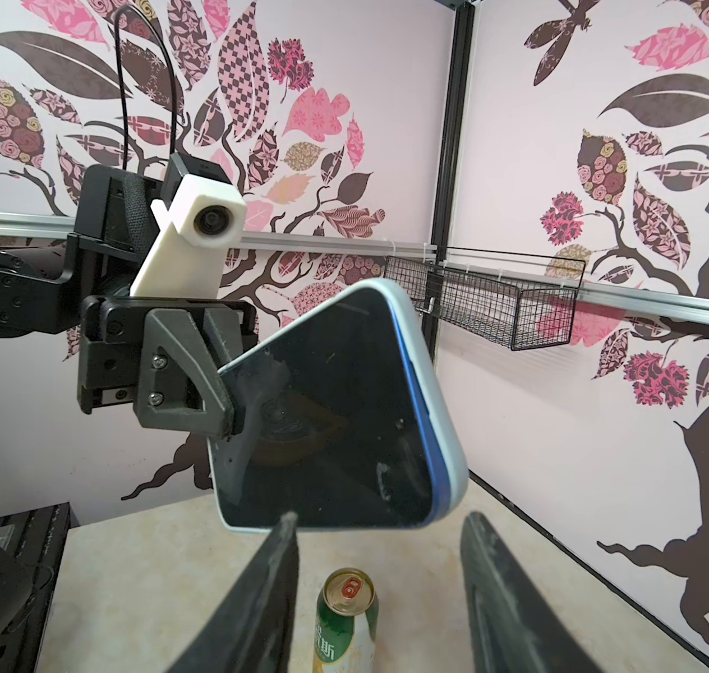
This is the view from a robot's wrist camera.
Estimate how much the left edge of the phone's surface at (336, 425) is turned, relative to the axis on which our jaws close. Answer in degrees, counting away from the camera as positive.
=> 44
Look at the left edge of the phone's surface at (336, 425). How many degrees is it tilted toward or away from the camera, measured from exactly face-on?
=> Away from the camera by 51°
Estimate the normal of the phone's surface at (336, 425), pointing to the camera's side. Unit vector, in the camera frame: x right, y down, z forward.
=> [-0.74, 0.03, -0.67]
